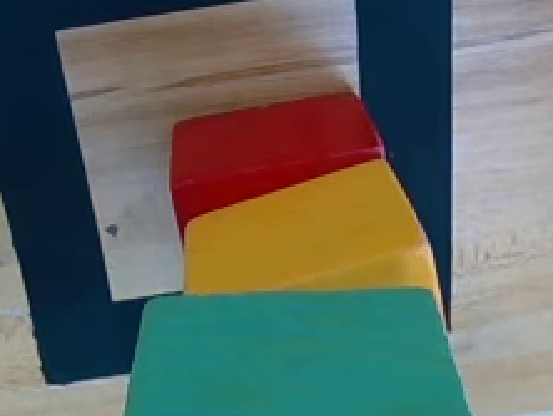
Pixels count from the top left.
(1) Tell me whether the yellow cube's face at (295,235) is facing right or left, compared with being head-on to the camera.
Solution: Left
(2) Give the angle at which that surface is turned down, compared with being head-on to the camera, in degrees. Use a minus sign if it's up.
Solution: -61
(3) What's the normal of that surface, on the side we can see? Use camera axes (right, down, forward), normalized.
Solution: [-0.24, -0.86, -0.45]
